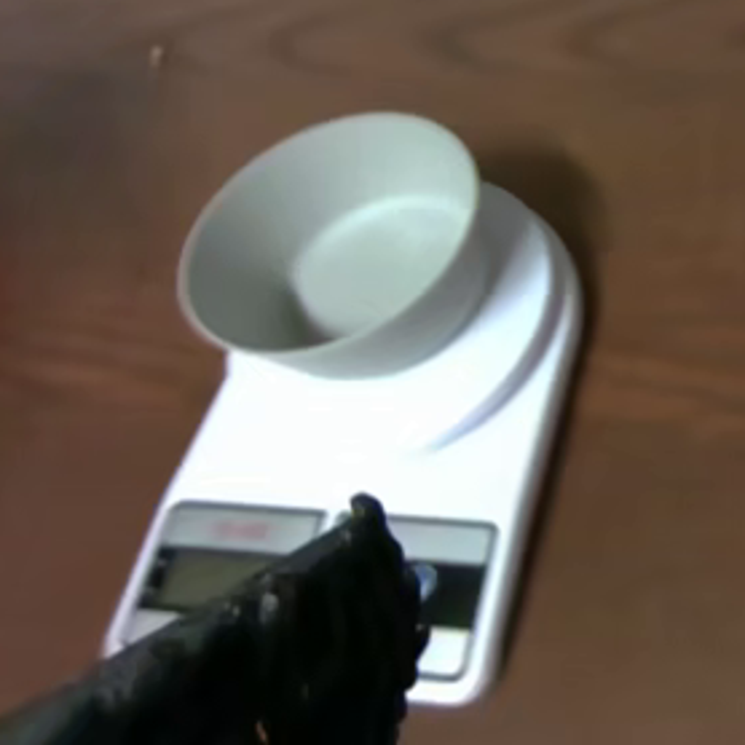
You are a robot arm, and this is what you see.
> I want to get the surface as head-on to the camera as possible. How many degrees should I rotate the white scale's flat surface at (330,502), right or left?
Turn it right by 33 degrees
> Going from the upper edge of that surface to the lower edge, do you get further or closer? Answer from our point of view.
Closer
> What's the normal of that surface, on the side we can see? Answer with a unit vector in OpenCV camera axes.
[-0.50, -0.37, -0.78]
